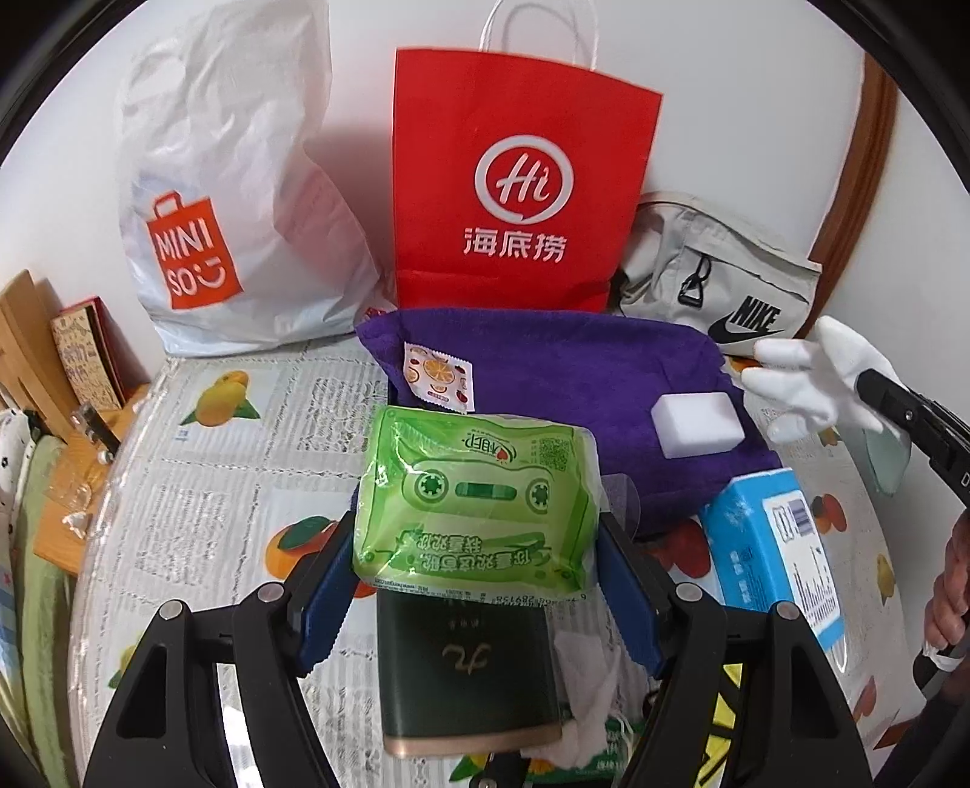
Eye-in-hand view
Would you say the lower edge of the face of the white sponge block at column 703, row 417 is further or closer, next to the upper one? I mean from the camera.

closer

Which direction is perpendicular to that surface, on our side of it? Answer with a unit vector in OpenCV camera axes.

[0.04, -0.58, -0.81]

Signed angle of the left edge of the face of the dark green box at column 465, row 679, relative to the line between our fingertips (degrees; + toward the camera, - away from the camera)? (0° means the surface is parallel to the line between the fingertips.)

5

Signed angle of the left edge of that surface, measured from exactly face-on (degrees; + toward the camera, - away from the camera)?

4

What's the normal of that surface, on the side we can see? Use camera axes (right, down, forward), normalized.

[0.12, -0.67, -0.74]

